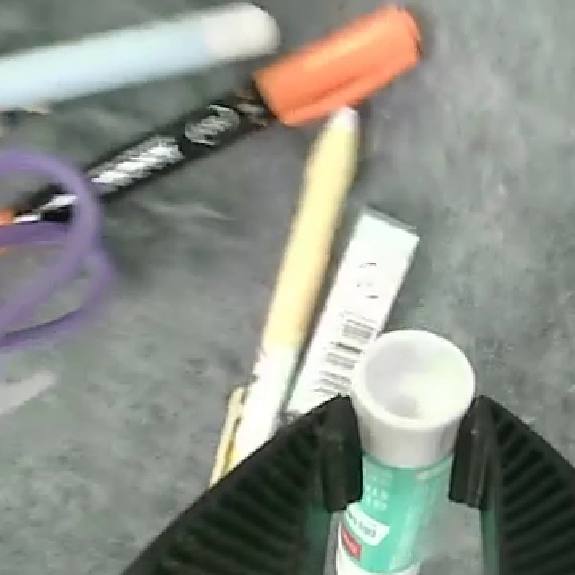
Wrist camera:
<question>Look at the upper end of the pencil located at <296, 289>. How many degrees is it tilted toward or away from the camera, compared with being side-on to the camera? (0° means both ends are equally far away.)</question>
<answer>19° toward</answer>
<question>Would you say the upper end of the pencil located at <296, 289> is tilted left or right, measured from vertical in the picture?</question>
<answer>right</answer>
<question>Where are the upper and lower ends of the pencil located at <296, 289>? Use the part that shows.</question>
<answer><349, 107> and <241, 475></answer>
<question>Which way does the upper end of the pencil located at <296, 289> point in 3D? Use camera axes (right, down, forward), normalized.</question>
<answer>[0.26, -0.92, -0.31]</answer>
